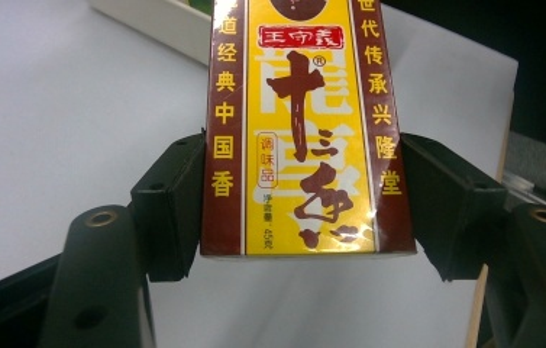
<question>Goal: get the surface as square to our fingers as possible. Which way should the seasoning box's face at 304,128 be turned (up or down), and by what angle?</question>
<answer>turn it down by 34°</answer>
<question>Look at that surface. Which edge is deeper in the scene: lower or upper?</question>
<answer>upper</answer>
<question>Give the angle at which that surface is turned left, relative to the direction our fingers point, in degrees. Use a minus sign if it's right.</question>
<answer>-5</answer>
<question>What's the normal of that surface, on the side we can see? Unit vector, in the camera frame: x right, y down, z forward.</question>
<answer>[0.04, -0.28, -0.96]</answer>
